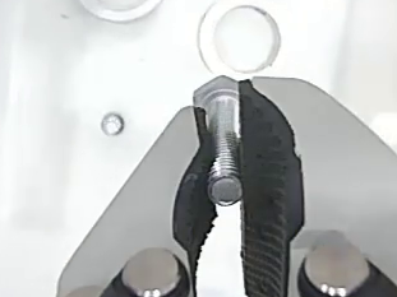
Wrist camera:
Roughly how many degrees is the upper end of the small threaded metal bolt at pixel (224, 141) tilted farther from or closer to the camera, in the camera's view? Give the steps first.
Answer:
Ends: upper (220, 77); lower (228, 205)
Axis, lower to upper (right, down, forward): x=-0.05, y=-0.96, z=0.26
Result: Farther from the camera by 16 degrees.
